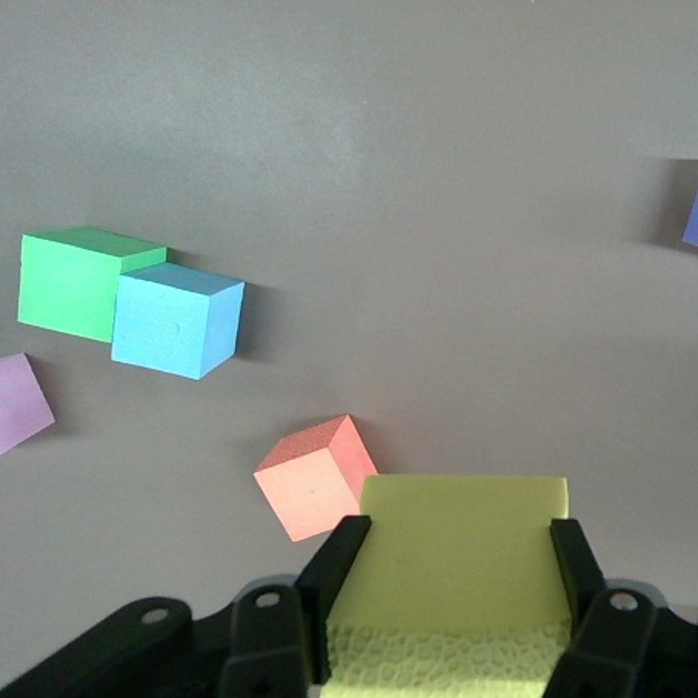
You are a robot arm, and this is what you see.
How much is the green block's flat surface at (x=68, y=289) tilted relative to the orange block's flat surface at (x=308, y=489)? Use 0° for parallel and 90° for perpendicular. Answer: 1°.
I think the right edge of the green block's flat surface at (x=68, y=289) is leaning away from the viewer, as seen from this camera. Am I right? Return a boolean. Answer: False
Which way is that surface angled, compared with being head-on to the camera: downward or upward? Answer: Down.
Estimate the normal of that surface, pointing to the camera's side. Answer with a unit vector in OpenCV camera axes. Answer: x=-0.21, y=0.28, z=-0.94
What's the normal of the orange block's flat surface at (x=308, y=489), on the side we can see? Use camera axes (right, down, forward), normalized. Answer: x=-0.22, y=0.29, z=-0.93
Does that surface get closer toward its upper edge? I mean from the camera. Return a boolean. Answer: True
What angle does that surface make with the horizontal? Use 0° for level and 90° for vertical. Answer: 1°.
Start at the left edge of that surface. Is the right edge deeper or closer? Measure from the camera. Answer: Closer.
